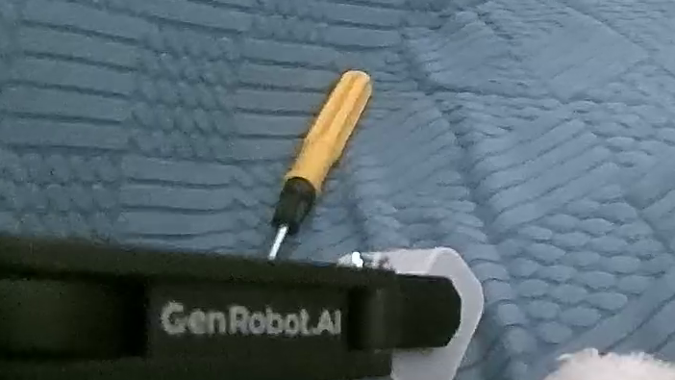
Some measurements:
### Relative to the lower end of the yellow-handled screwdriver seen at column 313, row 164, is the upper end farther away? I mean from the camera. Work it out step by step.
Ends: upper column 363, row 72; lower column 269, row 259
Axis, lower to upper (right, down, forward): x=0.32, y=-0.70, z=0.64
Result: Yes.

